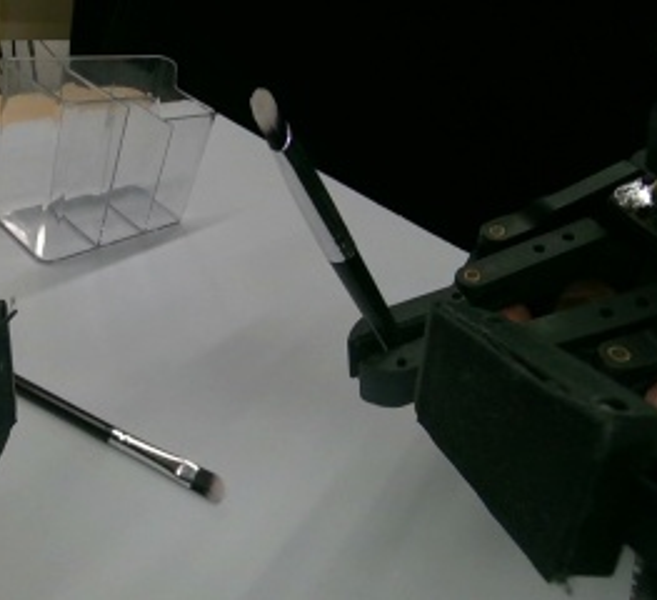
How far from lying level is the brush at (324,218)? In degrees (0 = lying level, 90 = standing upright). 42°
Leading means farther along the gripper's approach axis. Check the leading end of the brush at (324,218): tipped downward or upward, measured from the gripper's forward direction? downward
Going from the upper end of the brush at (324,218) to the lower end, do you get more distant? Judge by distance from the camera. yes
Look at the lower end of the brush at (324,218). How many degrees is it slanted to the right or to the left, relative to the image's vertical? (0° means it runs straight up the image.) to the right by 28°
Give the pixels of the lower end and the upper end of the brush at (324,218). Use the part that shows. (393,347) and (254,91)
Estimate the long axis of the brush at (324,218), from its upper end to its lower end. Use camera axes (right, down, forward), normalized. [0.30, 0.50, 0.81]
